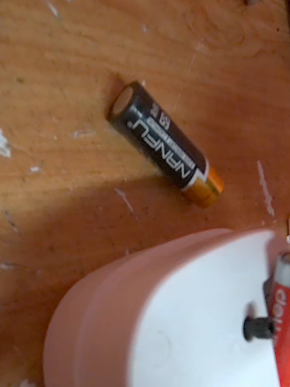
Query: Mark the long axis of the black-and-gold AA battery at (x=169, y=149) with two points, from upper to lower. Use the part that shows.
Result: (x=118, y=95) and (x=216, y=199)
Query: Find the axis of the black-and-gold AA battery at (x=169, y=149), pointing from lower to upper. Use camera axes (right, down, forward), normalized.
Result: [-0.69, -0.55, -0.48]
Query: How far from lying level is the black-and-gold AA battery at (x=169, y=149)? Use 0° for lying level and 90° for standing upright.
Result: 1 degree
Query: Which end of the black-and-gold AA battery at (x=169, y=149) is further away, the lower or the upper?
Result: The lower end
